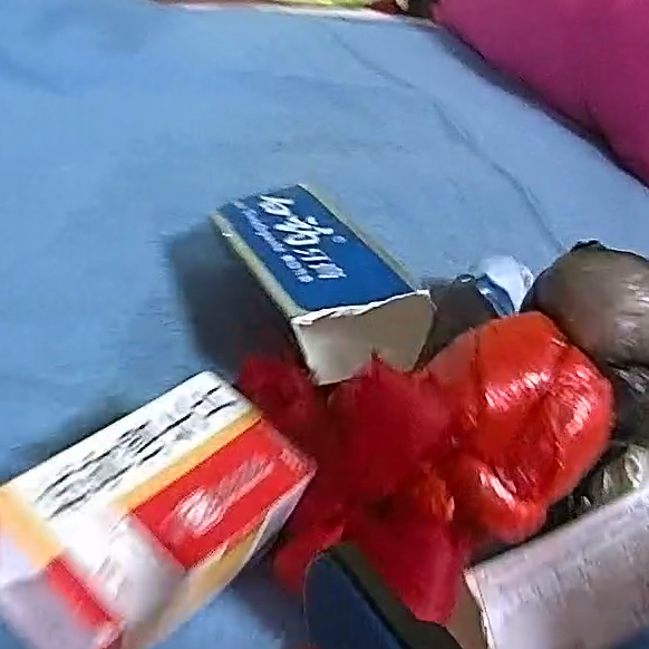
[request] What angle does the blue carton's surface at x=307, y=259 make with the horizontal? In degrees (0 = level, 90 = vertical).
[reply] 6°
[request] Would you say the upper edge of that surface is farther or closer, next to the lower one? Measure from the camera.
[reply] farther
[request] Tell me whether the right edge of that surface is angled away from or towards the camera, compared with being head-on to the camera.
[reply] away from the camera
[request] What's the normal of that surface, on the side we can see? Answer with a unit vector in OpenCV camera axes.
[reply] (0.17, -0.77, -0.61)
